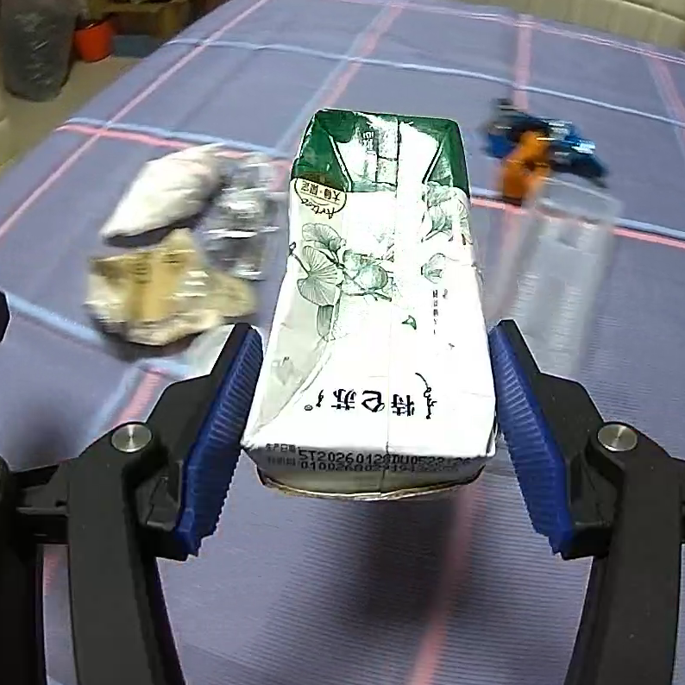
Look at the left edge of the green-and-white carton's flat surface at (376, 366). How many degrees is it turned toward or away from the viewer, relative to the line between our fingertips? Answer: 2 degrees toward
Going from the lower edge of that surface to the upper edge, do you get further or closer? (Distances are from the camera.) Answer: Further
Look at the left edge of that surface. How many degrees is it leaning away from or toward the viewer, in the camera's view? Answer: 3 degrees toward
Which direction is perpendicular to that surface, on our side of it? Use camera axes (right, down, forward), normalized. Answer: x=-0.01, y=-0.57, z=-0.82
